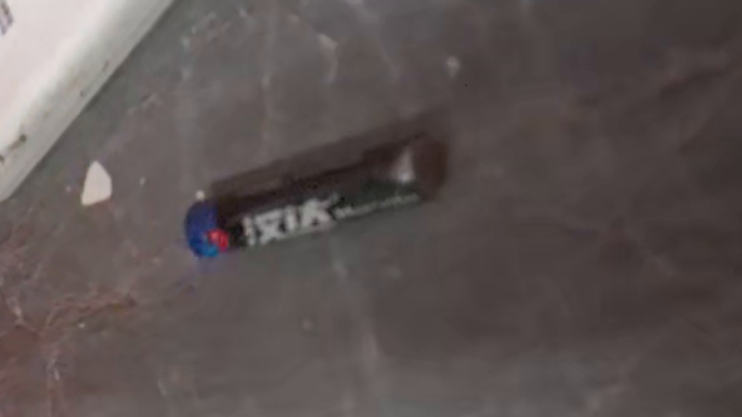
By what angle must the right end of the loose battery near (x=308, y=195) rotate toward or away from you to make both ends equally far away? Turn it away from me by 26°.
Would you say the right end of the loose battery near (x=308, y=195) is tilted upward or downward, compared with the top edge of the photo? Up.
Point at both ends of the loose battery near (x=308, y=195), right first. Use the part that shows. (x=449, y=151) and (x=184, y=233)
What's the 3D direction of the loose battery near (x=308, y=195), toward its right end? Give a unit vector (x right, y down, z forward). x=0.90, y=-0.18, z=-0.39
